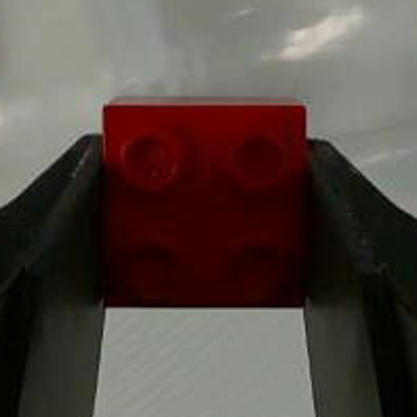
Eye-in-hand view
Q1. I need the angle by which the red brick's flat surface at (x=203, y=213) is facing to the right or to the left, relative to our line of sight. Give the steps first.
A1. Normal (right, down, forward): [-0.01, 0.10, -0.99]
Result: To the left by 1°

